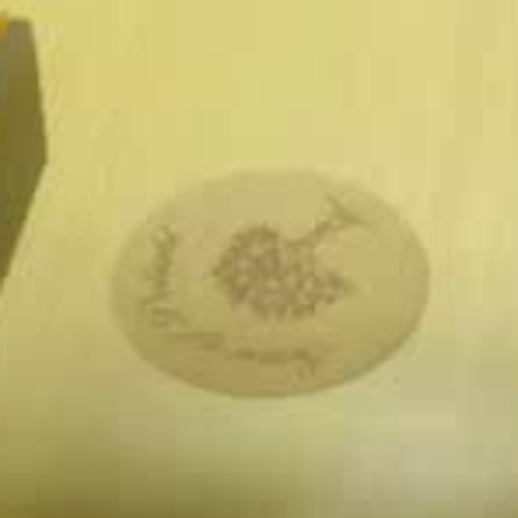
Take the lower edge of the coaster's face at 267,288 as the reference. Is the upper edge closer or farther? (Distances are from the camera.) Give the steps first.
Normal (right, down, forward): [-0.16, -0.33, -0.93]
Result: Farther
